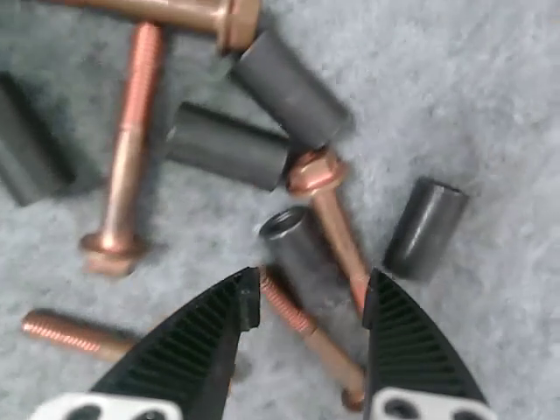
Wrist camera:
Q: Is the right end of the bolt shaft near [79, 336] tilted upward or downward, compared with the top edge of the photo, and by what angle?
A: Downward by 18 degrees
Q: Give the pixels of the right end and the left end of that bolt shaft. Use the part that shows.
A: [130, 353] and [23, 318]
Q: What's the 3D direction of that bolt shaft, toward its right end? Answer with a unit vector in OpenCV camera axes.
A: (0.91, 0.39, 0.17)
